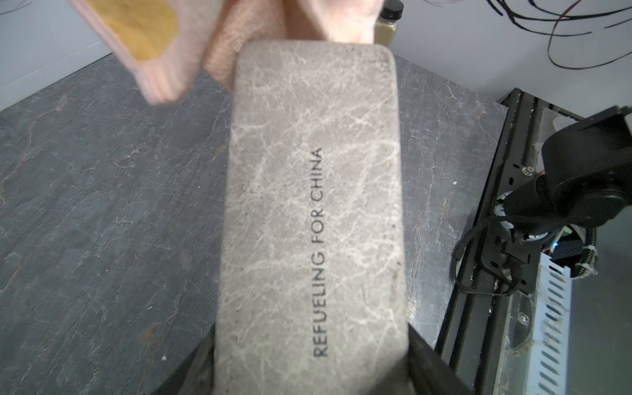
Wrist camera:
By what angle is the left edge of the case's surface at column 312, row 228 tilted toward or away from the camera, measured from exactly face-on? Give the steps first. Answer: Normal (right, down, forward): [0.03, -0.20, -0.98]
Result: 1° toward
